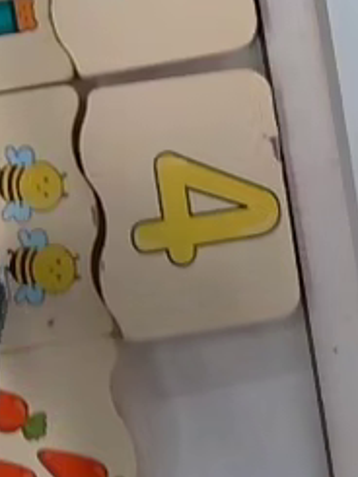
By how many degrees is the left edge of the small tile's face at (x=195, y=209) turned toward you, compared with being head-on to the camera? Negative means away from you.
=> 8
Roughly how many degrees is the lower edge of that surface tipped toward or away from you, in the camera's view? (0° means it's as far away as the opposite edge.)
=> 0 degrees
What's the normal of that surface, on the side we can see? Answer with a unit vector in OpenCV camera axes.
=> [0.12, 0.04, -0.99]
